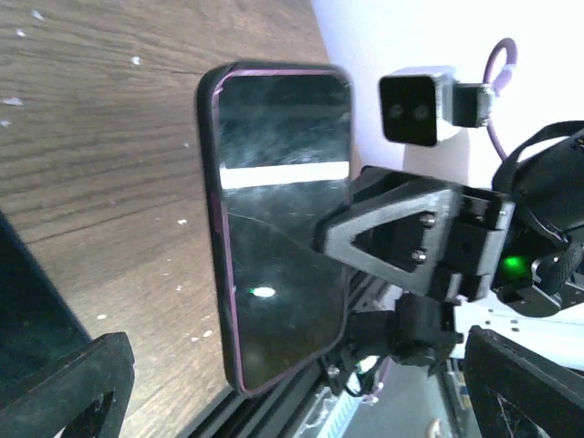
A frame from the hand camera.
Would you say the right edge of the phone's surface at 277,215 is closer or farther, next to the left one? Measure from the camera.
farther
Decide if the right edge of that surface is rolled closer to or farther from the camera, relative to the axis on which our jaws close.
farther
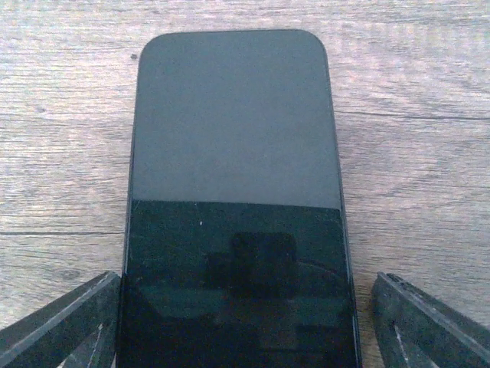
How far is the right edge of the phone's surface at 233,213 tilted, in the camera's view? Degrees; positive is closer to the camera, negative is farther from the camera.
2
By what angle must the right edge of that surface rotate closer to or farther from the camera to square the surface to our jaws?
turn it closer to the camera by 1 deg
